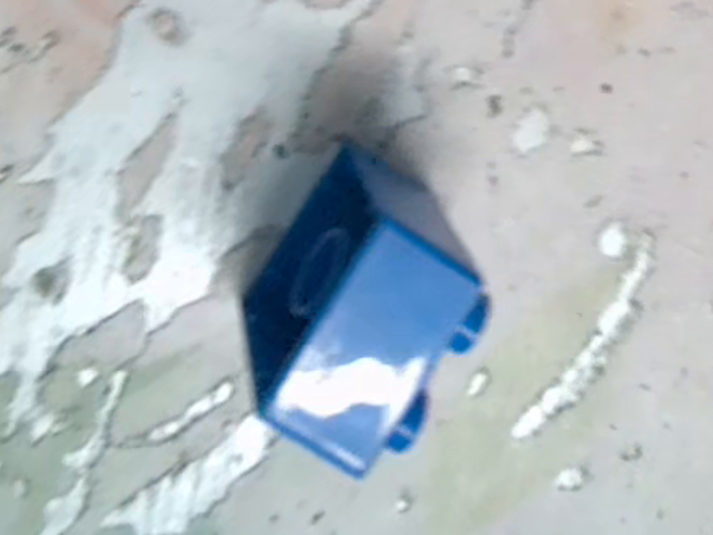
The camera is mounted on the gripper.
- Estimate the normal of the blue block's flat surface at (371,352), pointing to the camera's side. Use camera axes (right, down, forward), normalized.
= [0.17, 0.41, -0.90]
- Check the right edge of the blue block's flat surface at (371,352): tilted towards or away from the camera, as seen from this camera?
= away
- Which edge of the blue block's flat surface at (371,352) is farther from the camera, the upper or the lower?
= lower
